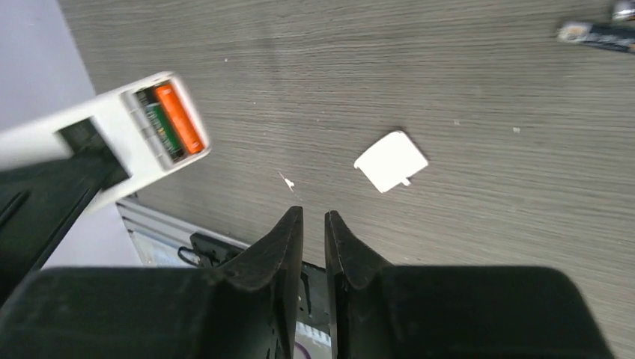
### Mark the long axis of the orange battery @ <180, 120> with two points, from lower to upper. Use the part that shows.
<198, 152> and <160, 85>

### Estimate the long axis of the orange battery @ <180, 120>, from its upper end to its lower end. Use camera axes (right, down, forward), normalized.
[0.38, 0.86, 0.35]

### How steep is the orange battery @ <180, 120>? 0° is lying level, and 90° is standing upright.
5°

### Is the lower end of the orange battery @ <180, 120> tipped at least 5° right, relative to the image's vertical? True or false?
True

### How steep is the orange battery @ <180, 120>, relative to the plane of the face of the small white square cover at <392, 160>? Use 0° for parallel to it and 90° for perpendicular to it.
1°

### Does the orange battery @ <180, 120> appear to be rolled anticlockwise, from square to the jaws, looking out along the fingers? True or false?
True

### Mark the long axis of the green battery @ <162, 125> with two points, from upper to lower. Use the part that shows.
<142, 90> and <180, 158>

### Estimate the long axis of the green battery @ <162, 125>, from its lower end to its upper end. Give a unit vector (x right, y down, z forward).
[-0.34, -0.87, -0.36]

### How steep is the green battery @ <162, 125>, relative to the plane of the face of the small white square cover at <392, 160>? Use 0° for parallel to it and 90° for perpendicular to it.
1°

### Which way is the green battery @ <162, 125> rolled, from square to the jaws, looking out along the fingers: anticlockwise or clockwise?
Anticlockwise

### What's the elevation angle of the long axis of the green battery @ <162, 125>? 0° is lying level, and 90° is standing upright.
4°

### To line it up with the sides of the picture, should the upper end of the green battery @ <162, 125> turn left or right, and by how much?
Turn it 29° right

